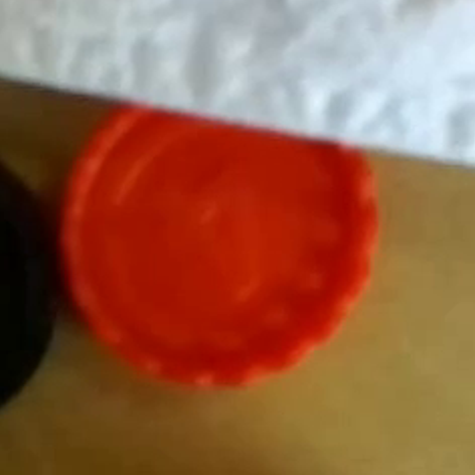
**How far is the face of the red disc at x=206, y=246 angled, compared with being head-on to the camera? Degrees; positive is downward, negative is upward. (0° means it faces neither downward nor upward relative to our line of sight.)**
9

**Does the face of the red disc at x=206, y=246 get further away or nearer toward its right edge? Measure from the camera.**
Further away.

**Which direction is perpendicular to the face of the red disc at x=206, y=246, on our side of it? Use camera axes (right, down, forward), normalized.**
(0.18, 0.15, -0.97)

